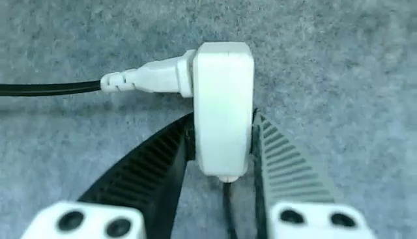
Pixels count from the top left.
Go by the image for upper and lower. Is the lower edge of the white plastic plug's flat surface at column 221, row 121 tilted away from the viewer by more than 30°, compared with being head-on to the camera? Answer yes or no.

No.

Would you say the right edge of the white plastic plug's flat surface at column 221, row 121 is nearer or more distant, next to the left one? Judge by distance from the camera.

Nearer.

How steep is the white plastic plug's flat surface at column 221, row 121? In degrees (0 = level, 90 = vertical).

10°.

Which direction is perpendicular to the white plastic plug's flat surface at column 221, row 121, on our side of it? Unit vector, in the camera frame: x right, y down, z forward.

[-0.18, 0.36, -0.91]

